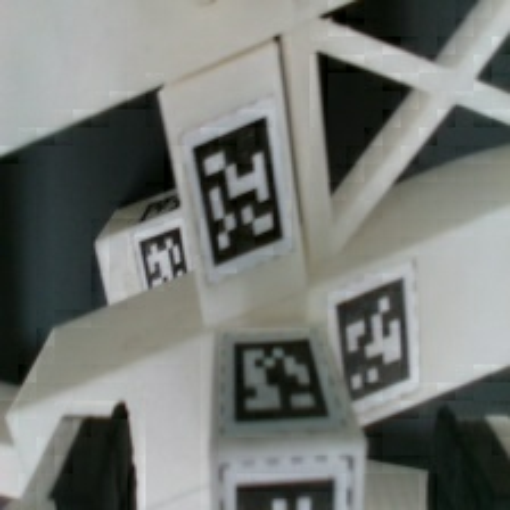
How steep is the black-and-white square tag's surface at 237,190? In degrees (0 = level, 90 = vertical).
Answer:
1°.
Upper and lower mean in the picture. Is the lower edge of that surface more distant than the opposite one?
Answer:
Yes.
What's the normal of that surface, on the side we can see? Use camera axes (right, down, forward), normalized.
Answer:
[0.01, 0.35, -0.94]
